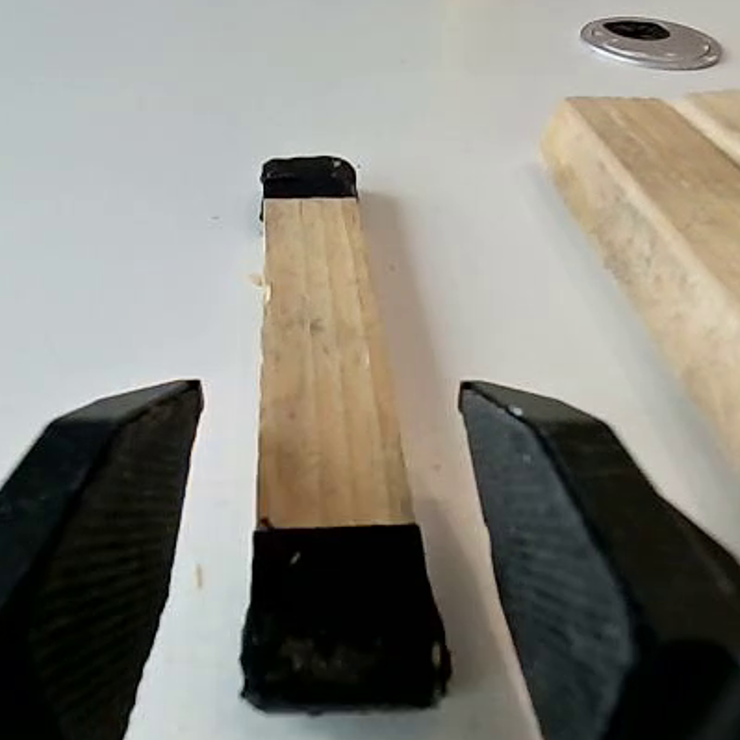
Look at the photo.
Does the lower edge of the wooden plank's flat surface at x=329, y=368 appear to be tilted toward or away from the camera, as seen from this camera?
Toward.

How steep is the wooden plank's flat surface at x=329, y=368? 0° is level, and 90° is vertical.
4 degrees.

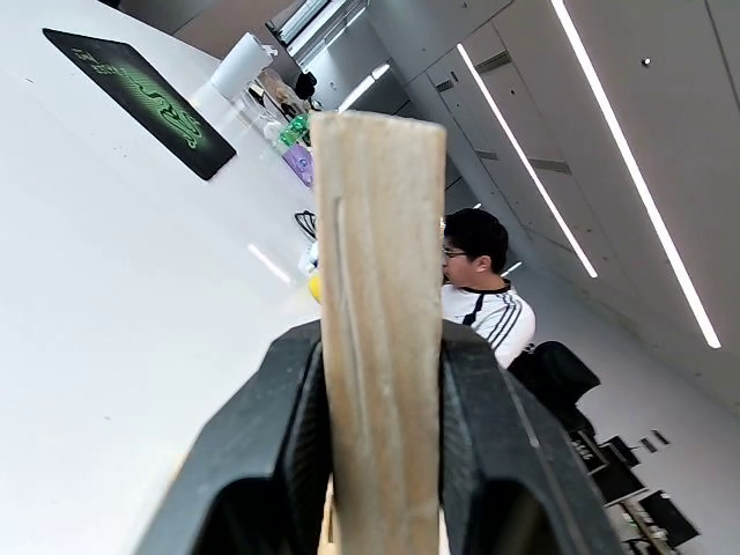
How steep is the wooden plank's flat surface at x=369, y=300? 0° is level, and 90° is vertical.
81 degrees.

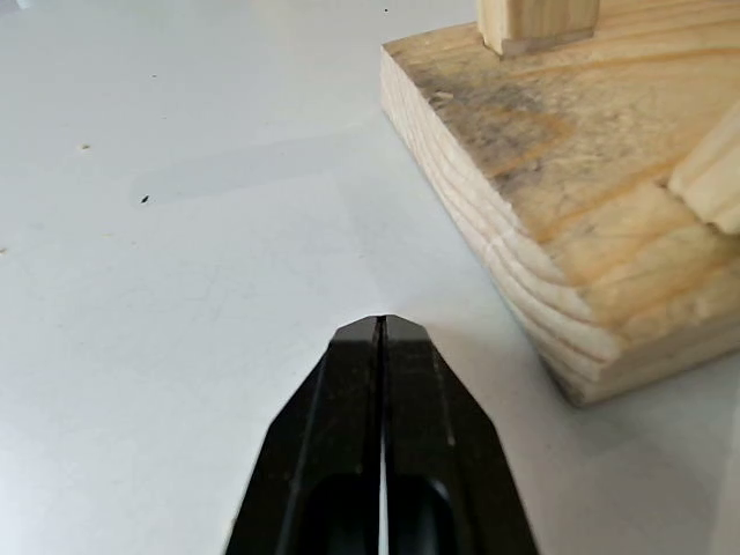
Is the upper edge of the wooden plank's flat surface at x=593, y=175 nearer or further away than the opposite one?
Further away.

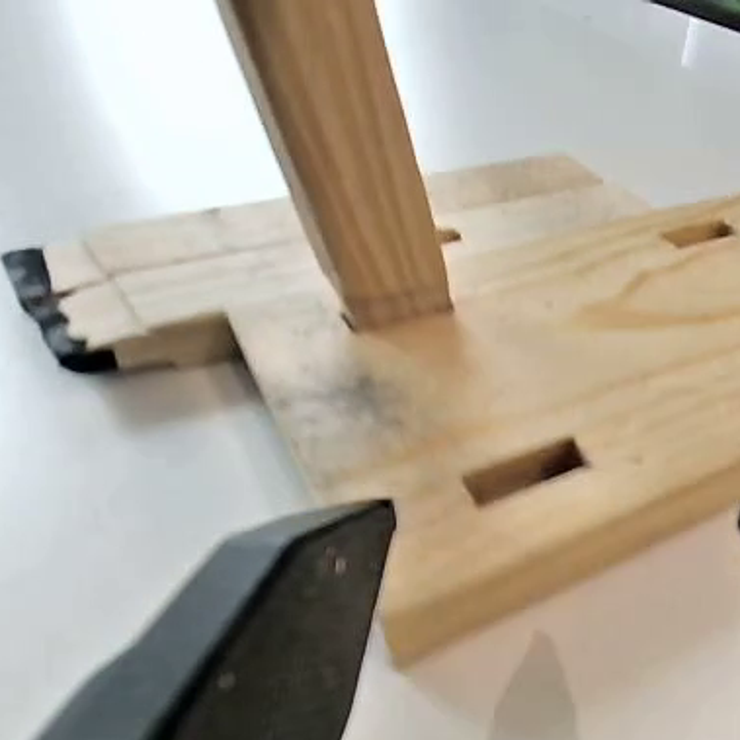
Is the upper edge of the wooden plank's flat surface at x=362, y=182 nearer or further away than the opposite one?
Nearer.

